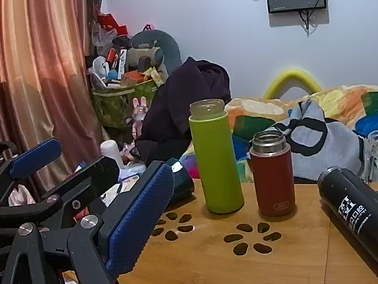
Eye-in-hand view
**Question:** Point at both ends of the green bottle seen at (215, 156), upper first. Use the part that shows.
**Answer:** (205, 99) and (228, 213)

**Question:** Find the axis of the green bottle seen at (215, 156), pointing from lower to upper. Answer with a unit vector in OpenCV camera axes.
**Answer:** (-0.19, -0.93, -0.31)

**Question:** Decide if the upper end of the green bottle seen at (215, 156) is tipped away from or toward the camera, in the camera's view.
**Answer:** Toward.

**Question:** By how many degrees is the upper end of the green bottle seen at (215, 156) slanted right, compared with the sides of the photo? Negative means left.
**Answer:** -12

